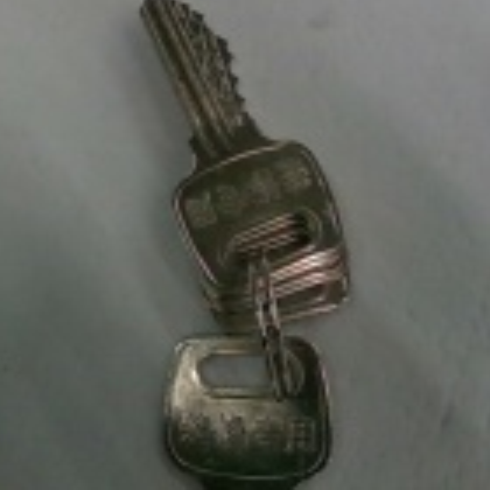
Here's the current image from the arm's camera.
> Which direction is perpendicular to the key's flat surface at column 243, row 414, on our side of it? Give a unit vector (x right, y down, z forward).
[0.02, -0.13, -0.99]
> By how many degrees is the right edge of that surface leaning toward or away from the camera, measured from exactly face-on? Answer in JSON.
{"direction": "away", "degrees": 1}
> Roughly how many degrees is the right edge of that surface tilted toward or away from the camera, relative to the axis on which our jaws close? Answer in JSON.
{"direction": "toward", "degrees": 5}
